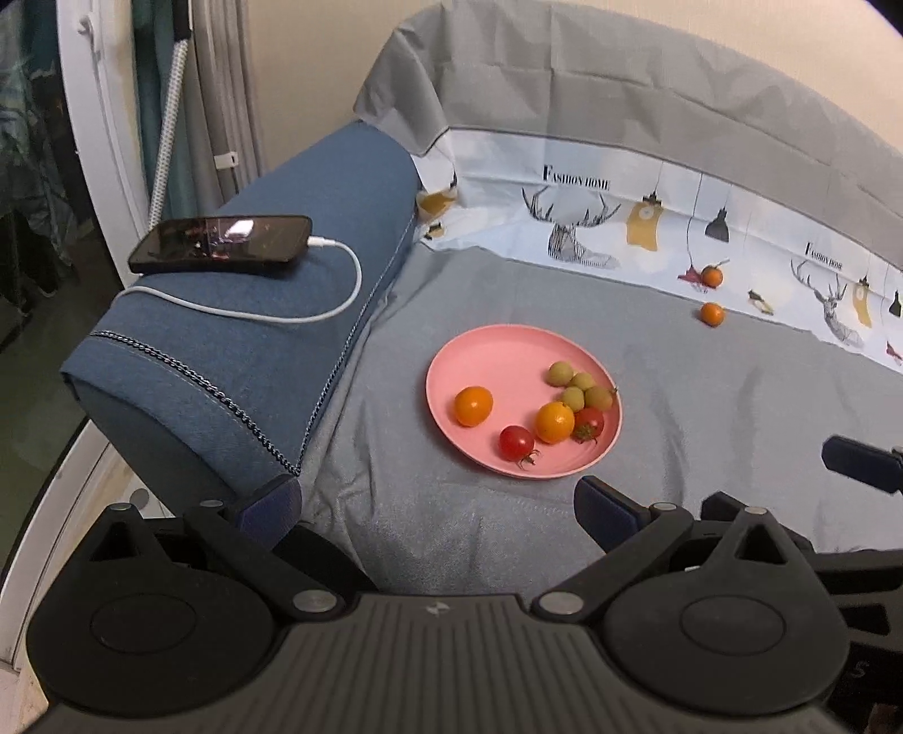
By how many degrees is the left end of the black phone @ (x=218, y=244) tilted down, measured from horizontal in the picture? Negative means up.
1
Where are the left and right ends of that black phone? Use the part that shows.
(x=128, y=248) and (x=310, y=245)
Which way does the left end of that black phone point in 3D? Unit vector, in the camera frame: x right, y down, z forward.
(-0.98, -0.07, -0.16)
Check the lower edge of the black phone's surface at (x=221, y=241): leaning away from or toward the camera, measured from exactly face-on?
toward
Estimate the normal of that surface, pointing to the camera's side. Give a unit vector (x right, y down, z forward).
(0.16, -0.65, -0.74)
